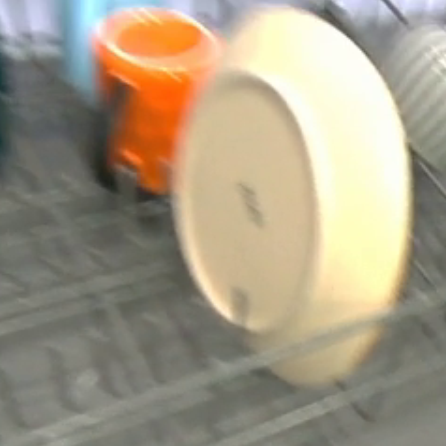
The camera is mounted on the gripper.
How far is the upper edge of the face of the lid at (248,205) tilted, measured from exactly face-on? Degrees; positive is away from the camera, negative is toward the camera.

-3

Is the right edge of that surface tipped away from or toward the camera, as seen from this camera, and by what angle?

toward the camera by 56 degrees

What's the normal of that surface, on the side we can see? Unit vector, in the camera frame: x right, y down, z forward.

x=-0.84, y=0.05, z=-0.53

